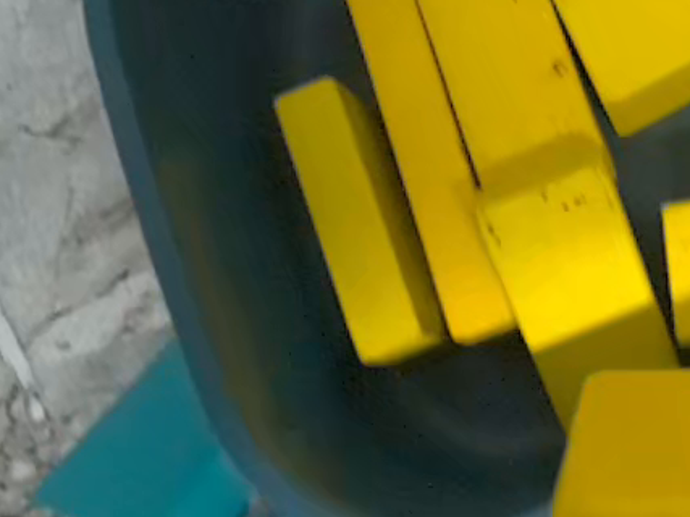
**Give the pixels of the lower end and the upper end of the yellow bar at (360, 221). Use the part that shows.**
(407, 358) and (312, 81)

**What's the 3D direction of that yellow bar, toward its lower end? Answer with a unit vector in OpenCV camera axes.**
x=0.33, y=0.93, z=-0.18

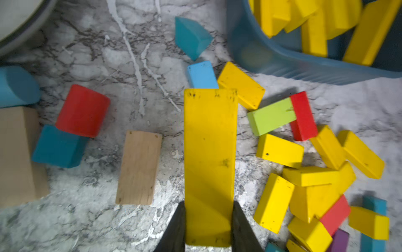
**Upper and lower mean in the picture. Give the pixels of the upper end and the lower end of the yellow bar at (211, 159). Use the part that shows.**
(214, 88) and (207, 246)

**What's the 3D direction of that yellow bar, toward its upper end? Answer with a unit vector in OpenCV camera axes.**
x=0.04, y=-0.99, z=-0.12

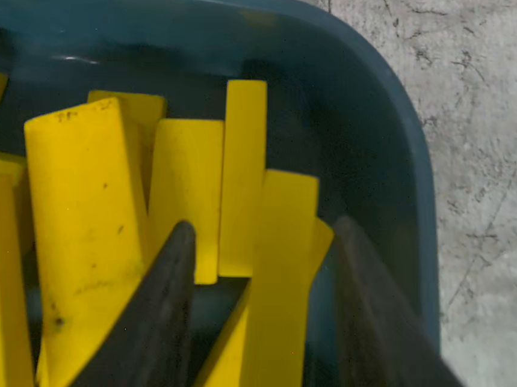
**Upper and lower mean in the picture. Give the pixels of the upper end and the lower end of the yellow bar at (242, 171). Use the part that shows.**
(249, 80) and (233, 276)

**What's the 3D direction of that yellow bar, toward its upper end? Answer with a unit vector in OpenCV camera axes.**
x=0.07, y=-0.99, z=-0.11

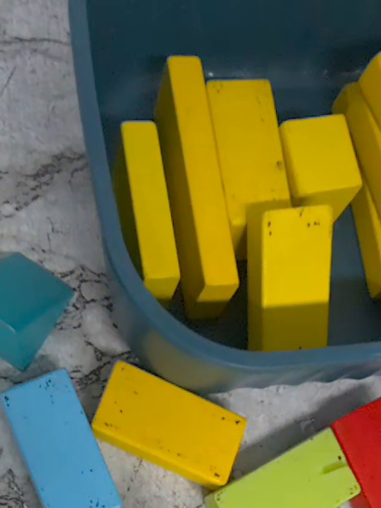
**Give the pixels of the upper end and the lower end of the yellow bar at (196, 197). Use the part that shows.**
(174, 55) and (215, 317)

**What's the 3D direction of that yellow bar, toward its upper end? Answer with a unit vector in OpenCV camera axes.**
x=-0.18, y=-0.90, z=0.39

